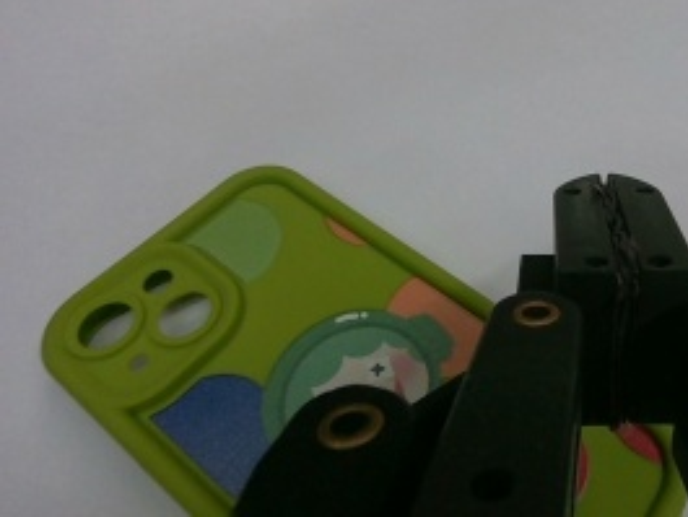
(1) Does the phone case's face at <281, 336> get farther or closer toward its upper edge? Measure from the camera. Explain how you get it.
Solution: Normal (right, down, forward): [-0.26, -0.49, -0.83]
Result: Farther
